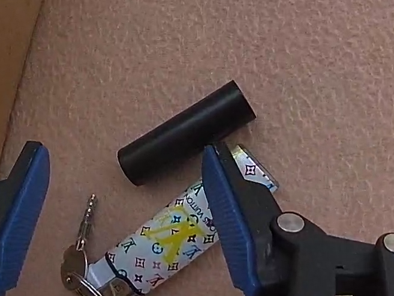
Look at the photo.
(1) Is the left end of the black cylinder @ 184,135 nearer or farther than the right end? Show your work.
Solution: Ends: left 122,170; right 245,97
Axis, right to left (right, down, forward): (-0.86, 0.50, 0.13)
Result: farther
